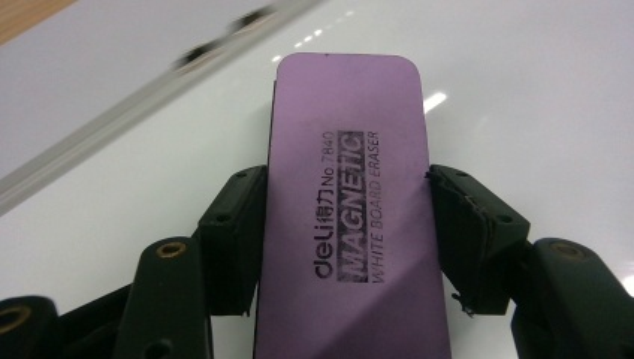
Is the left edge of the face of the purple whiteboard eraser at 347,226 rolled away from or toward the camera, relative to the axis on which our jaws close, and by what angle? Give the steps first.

Normal (right, down, forward): (0.01, -0.36, -0.93)
Line between the fingertips: (1.00, 0.00, 0.00)
Result: 1° toward the camera.

